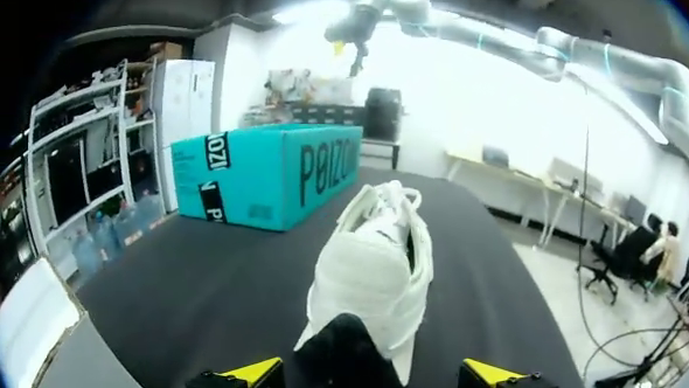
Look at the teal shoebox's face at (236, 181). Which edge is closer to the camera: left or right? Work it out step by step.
Normal (right, down, forward): x=-0.31, y=0.27, z=-0.91
Result: the right edge
